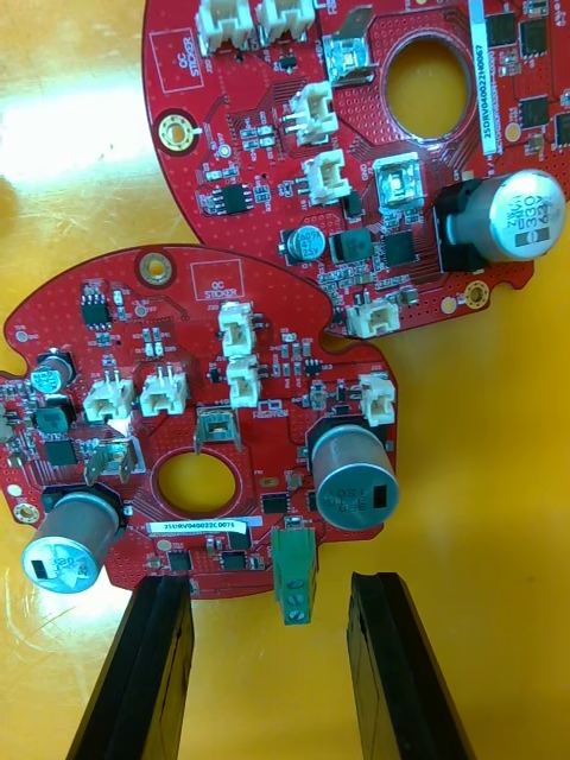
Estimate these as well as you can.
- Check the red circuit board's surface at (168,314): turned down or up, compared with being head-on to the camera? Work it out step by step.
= Normal (right, down, forward): (0.04, 0.41, -0.91)
Result: down
